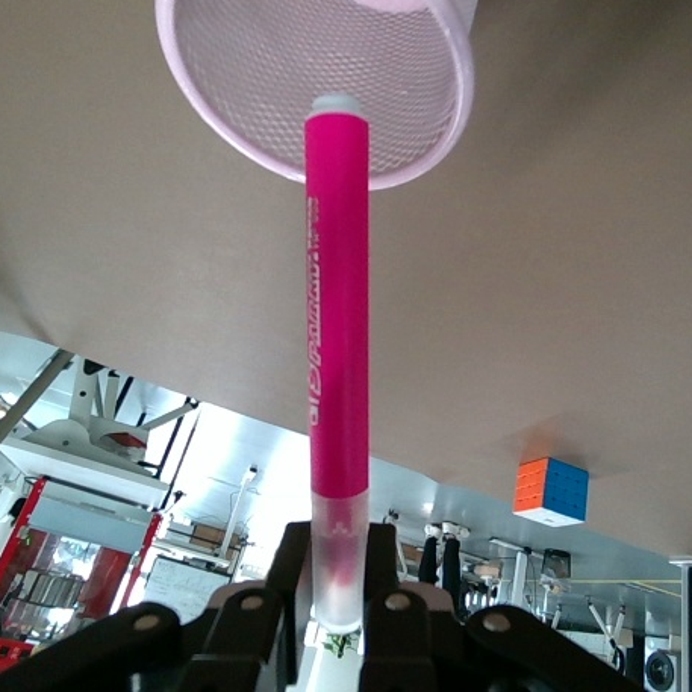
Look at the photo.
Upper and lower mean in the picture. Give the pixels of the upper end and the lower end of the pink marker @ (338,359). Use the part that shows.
(336,96) and (340,632)

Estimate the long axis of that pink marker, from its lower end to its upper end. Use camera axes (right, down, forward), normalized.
[0.00, -0.98, -0.19]

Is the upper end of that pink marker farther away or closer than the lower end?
Closer

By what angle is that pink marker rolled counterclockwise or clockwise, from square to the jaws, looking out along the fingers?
Clockwise by 1 degree

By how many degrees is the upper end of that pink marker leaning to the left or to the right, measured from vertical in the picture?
0 degrees

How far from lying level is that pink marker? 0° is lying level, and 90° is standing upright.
50 degrees

